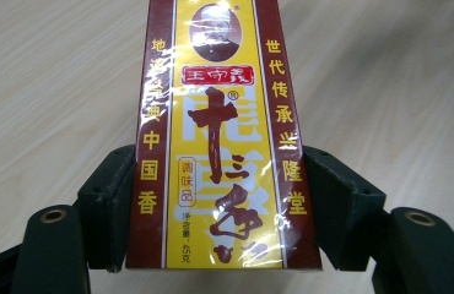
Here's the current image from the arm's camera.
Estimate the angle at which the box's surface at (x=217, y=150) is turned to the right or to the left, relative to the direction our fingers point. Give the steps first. Normal (right, down, forward): (0.11, -0.38, -0.92)
Fingers: (-0.12, -0.30, 0.95)
Result: 0 deg.
